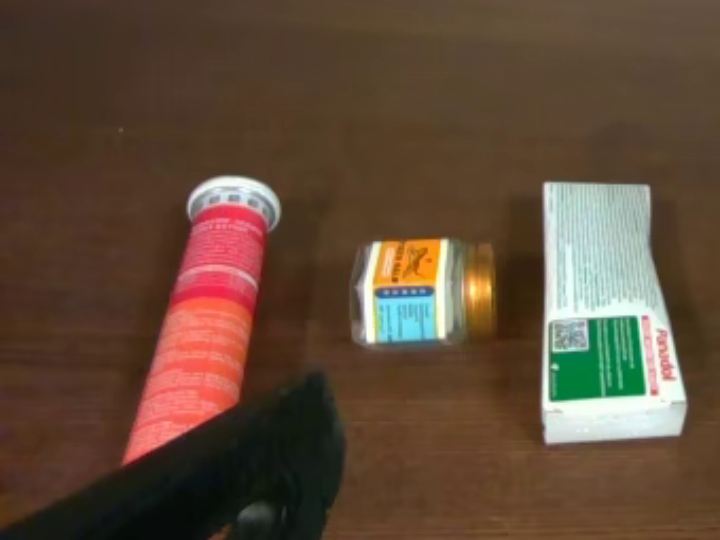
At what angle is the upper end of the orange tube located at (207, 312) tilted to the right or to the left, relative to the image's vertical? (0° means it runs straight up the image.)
15° right
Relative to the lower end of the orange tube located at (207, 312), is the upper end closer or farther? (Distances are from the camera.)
Farther
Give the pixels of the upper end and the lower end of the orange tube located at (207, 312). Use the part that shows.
(243, 177) and (167, 463)
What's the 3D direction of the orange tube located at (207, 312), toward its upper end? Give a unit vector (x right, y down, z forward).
[0.02, -0.73, 0.69]
